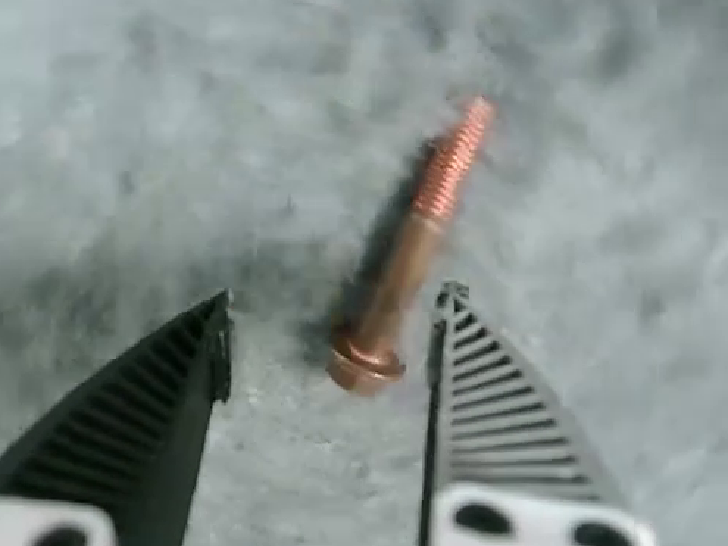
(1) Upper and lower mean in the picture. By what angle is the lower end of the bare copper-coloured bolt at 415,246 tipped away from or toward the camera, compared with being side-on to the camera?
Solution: 16° away
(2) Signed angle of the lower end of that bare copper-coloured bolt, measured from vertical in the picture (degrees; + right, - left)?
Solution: -23
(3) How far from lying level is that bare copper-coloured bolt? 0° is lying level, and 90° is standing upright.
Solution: 7°
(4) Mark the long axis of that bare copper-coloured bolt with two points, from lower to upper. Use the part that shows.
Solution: 352,392 and 480,96
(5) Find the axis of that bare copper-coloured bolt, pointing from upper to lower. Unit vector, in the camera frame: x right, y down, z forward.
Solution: x=-0.36, y=0.88, z=0.32
